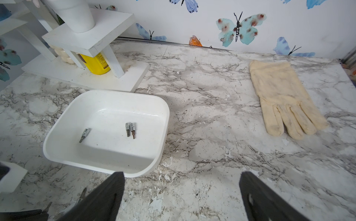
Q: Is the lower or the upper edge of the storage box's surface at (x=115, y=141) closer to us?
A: the lower edge
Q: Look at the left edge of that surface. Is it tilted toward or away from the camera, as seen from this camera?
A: away from the camera
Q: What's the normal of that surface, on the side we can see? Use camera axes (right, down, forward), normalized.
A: [-0.07, -0.52, -0.85]
